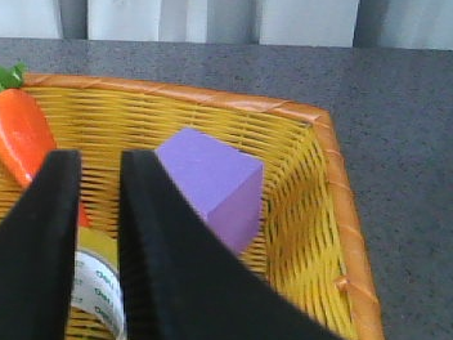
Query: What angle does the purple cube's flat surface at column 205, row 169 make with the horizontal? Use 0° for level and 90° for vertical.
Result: 2 degrees
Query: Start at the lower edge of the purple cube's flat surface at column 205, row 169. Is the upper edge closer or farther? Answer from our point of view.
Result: farther
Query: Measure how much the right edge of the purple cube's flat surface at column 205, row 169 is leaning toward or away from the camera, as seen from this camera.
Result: away from the camera by 5 degrees
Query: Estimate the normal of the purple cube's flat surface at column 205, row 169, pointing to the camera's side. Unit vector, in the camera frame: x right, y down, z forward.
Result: [0.07, -0.76, -0.64]
